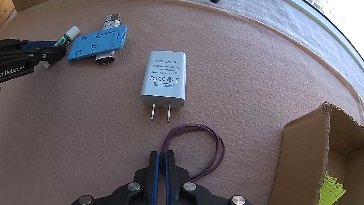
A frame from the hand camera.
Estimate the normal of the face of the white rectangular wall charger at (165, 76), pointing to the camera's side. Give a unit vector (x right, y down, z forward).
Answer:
x=0.07, y=-0.39, z=-0.92
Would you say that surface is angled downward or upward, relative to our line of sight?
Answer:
Up
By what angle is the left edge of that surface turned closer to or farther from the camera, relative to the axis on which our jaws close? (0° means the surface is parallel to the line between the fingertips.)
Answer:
Farther by 3°
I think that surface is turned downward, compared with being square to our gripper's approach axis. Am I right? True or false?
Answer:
False
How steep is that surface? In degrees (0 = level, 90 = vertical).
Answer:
1°
